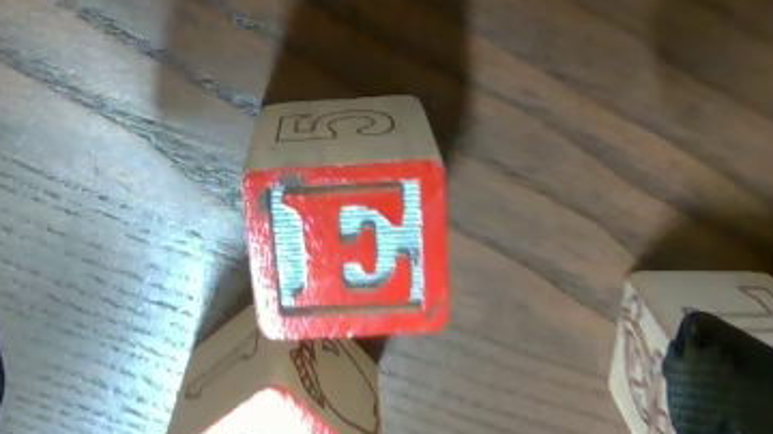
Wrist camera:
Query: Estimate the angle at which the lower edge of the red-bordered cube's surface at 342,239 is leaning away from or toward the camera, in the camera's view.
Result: away by 28°
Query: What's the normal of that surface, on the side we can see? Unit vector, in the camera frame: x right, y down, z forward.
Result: (0.07, 0.44, -0.90)
